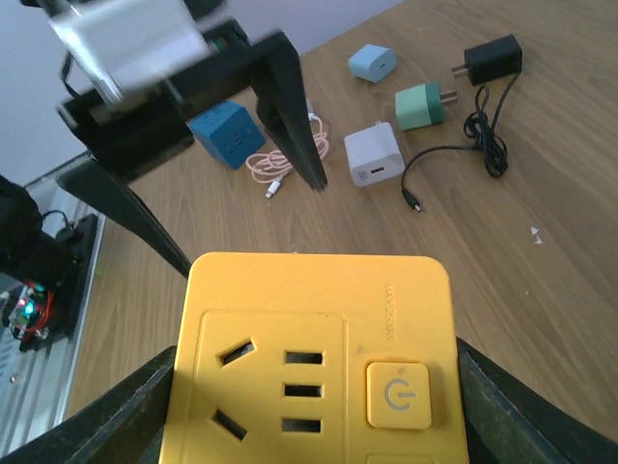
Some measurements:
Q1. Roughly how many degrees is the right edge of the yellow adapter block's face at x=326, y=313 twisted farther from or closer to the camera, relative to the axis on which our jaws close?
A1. 1 degree closer to the camera

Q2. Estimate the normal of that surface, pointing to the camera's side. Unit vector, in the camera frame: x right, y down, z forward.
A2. x=-0.03, y=-0.36, z=-0.93

